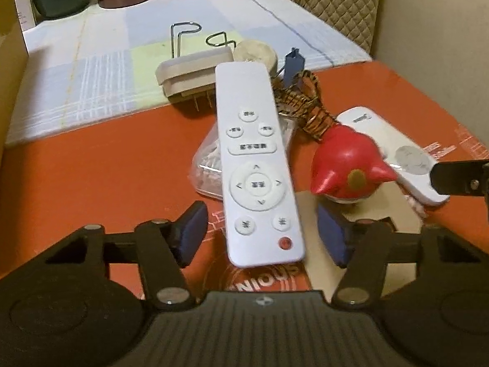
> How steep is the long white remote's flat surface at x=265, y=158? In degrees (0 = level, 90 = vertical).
10°
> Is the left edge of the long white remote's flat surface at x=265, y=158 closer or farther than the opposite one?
closer
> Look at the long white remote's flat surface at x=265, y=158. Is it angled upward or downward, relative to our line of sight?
upward
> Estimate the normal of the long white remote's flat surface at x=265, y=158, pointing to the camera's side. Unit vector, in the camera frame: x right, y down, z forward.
(0.08, -0.47, -0.88)
